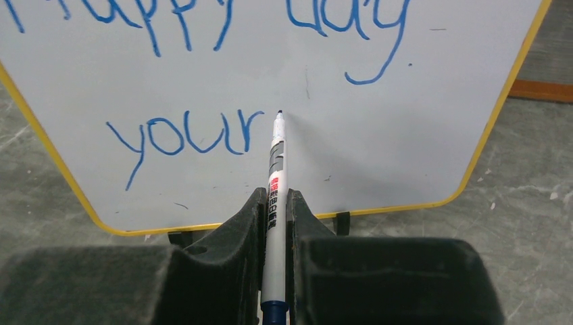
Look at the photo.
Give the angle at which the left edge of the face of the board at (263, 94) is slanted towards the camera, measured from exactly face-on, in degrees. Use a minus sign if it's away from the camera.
1
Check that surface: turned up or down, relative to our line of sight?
down
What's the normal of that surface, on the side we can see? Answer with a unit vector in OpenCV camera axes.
x=0.08, y=0.61, z=-0.79
